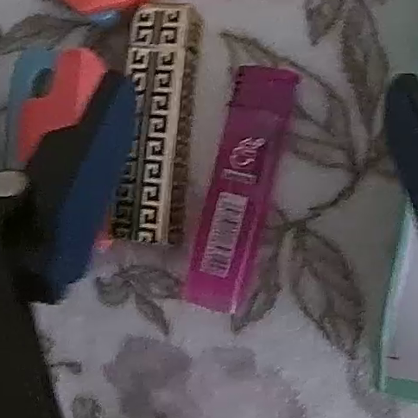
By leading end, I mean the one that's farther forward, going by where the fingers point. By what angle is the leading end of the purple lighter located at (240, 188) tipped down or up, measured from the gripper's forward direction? 49 degrees up
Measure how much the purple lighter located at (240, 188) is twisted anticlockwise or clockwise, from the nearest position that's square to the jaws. 14 degrees clockwise
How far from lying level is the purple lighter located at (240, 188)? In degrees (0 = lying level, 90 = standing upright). 2 degrees
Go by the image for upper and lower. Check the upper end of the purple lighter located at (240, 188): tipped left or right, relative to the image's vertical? Right
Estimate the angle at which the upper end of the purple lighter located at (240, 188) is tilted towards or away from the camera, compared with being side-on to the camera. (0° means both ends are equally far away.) 0 degrees
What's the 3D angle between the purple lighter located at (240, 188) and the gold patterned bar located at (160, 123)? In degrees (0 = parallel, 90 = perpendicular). 9 degrees
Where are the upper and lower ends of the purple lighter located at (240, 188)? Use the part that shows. (264, 65) and (215, 310)
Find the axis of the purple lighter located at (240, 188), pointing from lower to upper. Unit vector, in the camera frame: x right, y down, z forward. [0.20, -0.98, -0.06]
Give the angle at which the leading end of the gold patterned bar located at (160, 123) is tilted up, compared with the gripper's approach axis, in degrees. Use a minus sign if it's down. 49
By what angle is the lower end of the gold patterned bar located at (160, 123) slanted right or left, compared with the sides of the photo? 4 degrees left
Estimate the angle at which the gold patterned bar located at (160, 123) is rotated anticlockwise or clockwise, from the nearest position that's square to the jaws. 3 degrees clockwise
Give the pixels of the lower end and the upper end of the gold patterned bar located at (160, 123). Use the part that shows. (153, 243) and (171, 2)
